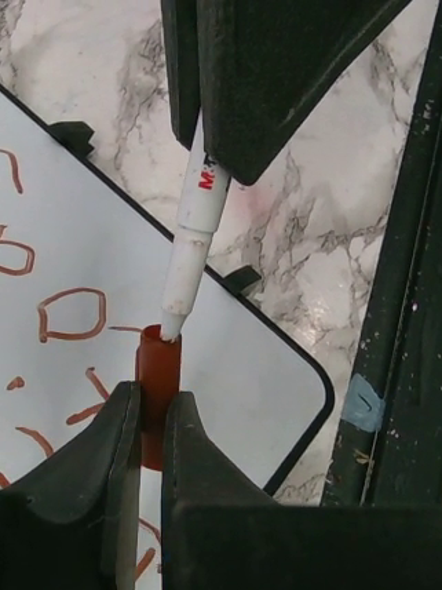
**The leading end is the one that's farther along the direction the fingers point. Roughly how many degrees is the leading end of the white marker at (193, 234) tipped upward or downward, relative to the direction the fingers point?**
67° up

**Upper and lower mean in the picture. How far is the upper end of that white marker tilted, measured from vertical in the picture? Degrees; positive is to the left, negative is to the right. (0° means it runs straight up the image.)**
-11

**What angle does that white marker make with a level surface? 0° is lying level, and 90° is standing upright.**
42°

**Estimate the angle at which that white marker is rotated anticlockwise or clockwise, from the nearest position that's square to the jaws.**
11° clockwise

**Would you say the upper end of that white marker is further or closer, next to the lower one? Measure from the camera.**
Closer

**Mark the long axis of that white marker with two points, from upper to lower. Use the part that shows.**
(215, 118) and (172, 342)

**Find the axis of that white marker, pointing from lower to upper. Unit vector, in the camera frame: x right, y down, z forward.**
x=0.20, y=-0.91, z=-0.37

